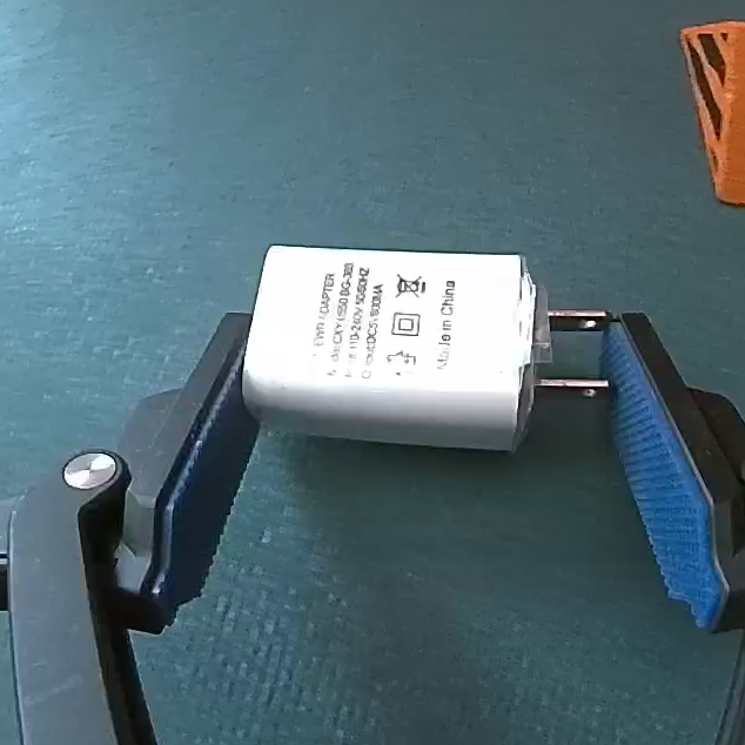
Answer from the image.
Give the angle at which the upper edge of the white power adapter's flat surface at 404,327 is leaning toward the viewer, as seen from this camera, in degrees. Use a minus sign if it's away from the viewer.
-24
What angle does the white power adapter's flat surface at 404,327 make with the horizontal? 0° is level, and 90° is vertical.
3°
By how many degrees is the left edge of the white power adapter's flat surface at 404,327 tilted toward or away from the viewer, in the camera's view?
Away from the viewer by 5°
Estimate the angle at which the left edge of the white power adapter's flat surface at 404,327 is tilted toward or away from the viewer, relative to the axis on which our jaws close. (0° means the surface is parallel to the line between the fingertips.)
Away from the viewer by 3°
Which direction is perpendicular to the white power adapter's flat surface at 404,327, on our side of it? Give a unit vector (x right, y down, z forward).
(-0.12, -0.35, -0.93)
